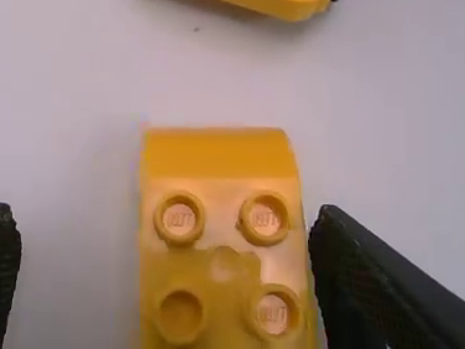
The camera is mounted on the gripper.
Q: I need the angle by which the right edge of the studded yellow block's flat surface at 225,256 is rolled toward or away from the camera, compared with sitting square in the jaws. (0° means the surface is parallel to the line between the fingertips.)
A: 4 deg toward the camera.
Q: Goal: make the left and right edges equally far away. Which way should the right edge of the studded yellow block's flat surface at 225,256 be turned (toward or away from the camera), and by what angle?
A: Turn it 3 deg toward the camera.
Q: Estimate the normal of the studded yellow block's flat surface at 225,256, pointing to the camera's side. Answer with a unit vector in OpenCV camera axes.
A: (0.06, -0.23, -0.97)
